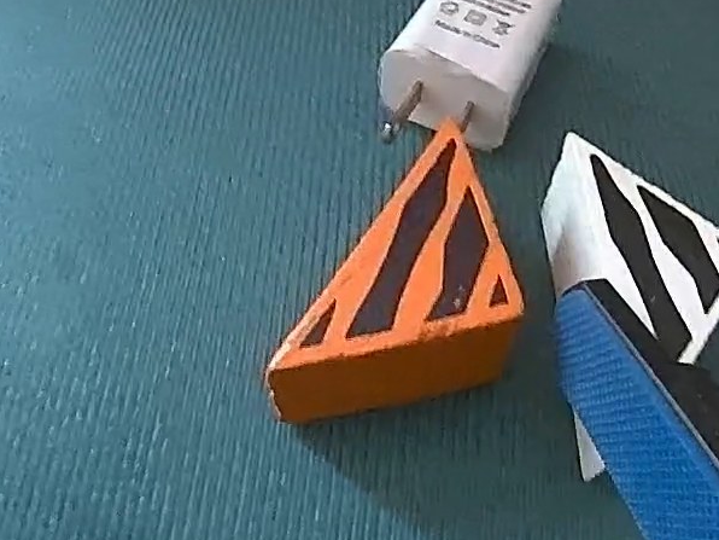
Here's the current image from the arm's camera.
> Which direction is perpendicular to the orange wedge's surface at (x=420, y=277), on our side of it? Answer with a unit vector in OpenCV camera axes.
[-0.07, -0.57, -0.82]
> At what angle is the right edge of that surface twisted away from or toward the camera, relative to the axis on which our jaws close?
11 degrees toward
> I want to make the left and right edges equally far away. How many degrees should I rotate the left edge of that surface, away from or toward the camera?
0 degrees
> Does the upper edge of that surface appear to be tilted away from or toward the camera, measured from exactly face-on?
away
